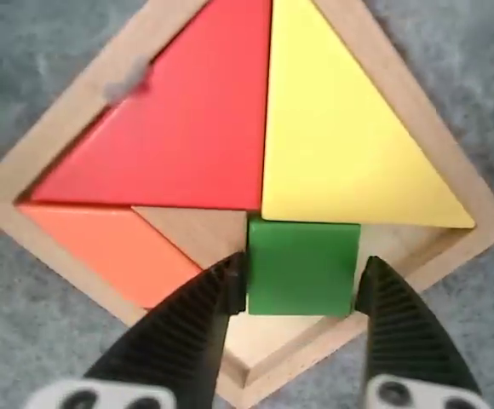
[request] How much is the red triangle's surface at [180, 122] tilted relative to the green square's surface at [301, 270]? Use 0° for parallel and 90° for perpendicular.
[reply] 1°
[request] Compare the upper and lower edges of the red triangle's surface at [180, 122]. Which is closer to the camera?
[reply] Upper
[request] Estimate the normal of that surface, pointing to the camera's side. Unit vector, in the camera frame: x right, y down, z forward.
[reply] (-0.06, 0.34, -0.94)
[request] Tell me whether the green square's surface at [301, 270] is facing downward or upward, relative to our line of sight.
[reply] Down
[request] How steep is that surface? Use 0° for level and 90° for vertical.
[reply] 2°
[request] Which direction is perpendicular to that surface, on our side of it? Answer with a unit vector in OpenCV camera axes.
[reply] (-0.05, 0.33, -0.94)
